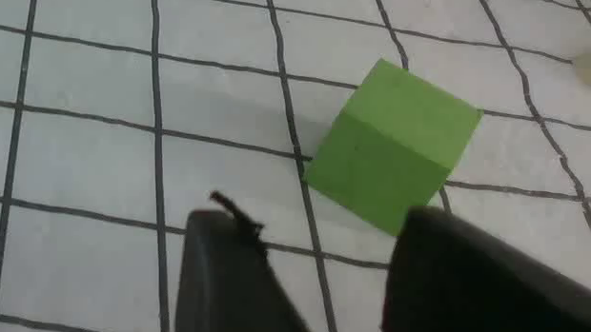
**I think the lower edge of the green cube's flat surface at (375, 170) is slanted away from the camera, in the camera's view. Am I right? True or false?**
True.

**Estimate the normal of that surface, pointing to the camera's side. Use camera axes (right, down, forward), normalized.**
x=-0.38, y=0.55, z=-0.74

